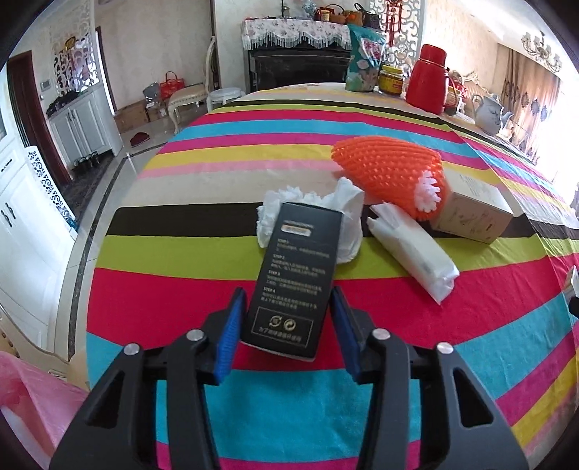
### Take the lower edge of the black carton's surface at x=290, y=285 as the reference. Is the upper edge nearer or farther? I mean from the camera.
Farther

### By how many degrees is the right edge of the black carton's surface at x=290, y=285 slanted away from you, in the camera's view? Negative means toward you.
-1

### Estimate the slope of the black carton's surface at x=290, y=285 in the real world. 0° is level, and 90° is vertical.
15°

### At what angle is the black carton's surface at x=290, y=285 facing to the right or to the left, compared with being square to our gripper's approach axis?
To the left by 3°

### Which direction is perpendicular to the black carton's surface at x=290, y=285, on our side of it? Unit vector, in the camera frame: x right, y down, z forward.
[-0.02, -0.42, -0.91]

